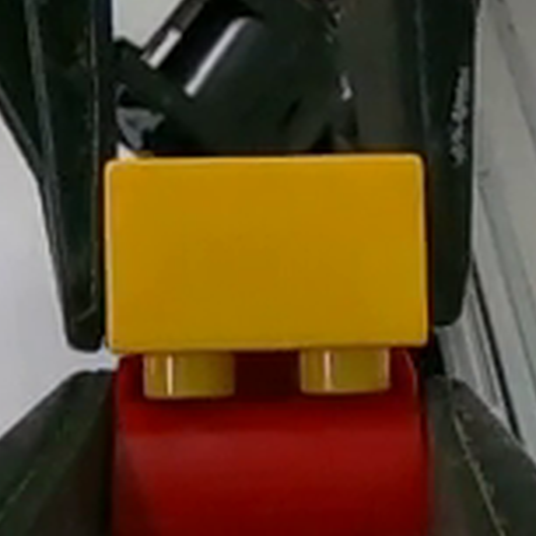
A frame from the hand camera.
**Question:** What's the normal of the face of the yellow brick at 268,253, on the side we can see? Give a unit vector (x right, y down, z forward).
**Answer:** [0.03, -0.06, -1.00]

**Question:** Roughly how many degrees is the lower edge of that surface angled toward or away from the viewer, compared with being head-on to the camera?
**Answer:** 4° toward.

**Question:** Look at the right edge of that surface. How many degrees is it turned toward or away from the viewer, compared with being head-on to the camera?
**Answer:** 2° away.

